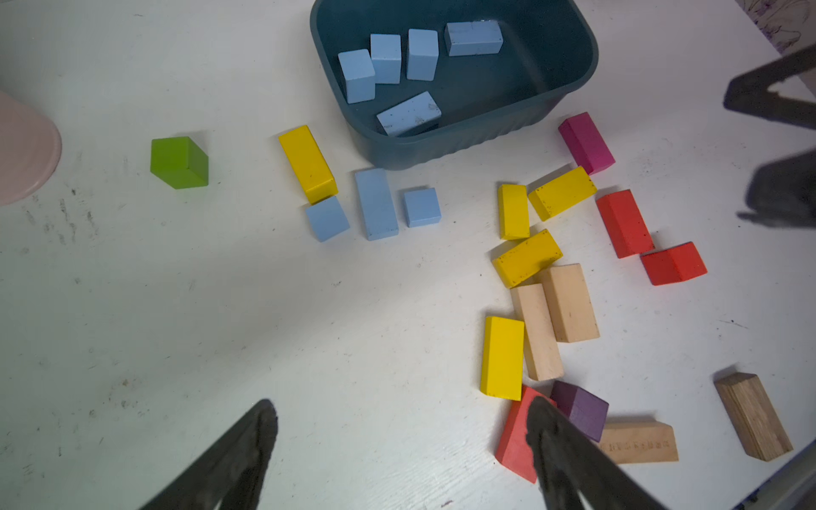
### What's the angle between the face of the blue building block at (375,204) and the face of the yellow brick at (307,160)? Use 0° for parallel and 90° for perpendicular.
1°

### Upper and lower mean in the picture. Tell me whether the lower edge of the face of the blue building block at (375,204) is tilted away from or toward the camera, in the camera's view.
toward

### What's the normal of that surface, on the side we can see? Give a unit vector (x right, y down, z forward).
(0.09, -0.25, -0.96)

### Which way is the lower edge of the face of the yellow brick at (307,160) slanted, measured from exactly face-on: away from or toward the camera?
toward

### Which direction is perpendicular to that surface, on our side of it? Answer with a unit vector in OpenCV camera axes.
(0.08, -0.24, -0.97)

